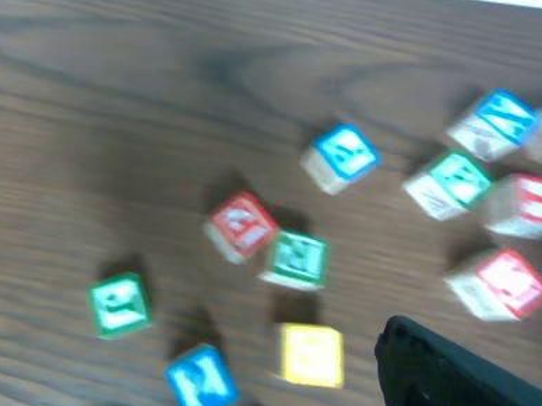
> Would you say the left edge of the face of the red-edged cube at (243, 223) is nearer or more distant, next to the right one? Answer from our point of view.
Nearer.
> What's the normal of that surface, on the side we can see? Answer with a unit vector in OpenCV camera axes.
(0.20, -0.25, -0.95)
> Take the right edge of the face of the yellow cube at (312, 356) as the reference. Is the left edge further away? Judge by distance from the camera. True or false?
False.
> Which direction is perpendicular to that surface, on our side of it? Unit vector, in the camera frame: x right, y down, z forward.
(0.23, -0.27, -0.94)
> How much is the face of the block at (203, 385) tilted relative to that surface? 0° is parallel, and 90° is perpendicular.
1 degree.
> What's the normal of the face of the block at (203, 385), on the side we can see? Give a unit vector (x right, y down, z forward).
(0.23, -0.29, -0.93)
